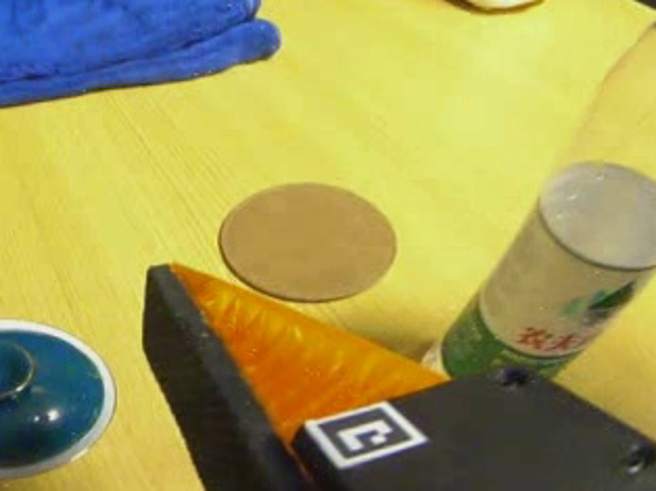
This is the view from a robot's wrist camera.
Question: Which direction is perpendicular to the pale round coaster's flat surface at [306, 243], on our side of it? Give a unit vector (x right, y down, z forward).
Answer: x=0.20, y=-0.65, z=-0.73

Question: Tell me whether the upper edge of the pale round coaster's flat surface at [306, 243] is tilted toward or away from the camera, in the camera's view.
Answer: Away from the camera.

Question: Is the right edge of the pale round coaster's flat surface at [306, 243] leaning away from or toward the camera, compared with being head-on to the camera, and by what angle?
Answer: Away from the camera by 14 degrees.

